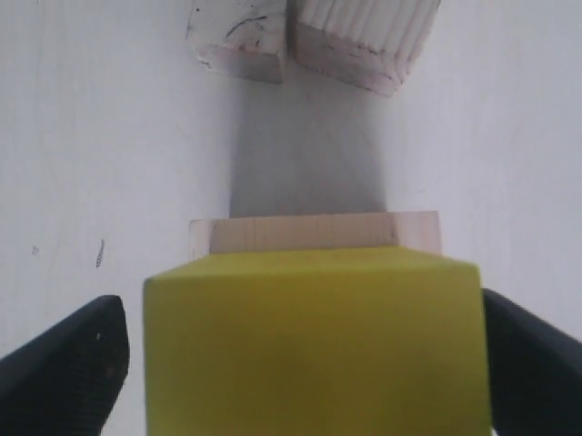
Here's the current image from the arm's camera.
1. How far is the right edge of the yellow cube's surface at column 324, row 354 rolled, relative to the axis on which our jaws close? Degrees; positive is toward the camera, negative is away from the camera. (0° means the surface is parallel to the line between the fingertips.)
1
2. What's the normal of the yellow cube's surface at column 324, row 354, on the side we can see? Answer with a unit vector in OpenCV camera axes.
[0.01, -0.04, -1.00]
